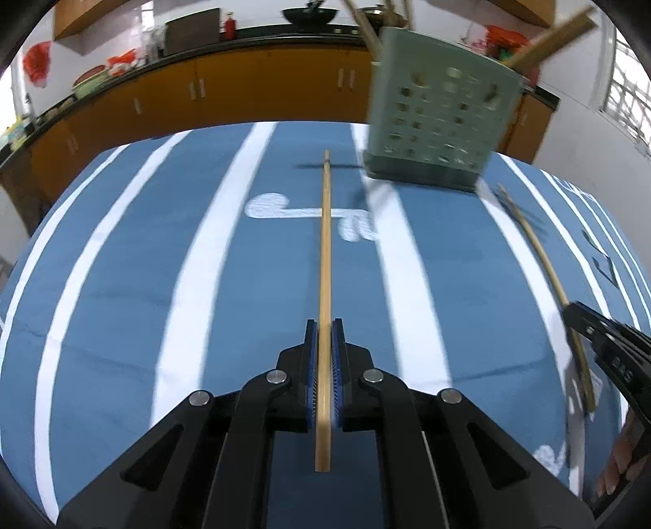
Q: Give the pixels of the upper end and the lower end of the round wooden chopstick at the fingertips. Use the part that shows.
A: (326, 151) and (323, 471)
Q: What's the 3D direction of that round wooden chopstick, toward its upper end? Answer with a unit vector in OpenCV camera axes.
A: (0.01, -0.75, 0.66)
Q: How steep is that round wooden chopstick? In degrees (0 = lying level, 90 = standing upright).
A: 4°
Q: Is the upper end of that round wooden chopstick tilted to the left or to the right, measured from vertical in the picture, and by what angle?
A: 0°
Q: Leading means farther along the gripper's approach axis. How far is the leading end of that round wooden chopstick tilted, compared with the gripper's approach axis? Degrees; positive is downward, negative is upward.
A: -33
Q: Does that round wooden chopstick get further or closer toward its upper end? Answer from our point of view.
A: further
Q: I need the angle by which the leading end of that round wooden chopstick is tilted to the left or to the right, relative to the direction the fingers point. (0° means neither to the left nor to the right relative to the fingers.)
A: 1° to the right
